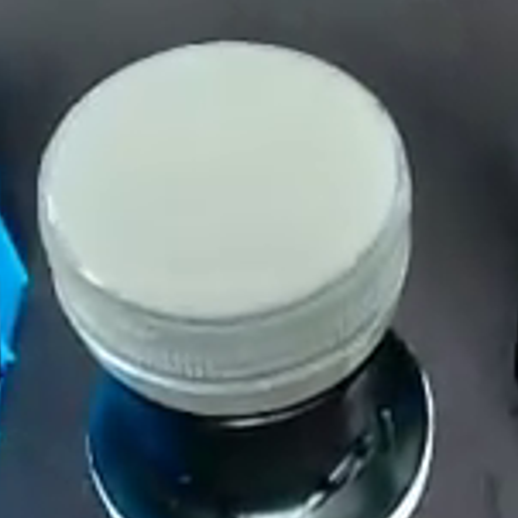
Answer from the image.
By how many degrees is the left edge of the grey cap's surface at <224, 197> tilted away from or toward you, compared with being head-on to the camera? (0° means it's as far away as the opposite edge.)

away by 7°

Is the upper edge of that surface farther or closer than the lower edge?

farther

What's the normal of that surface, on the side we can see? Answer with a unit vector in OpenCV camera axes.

[-0.07, -0.49, -0.87]

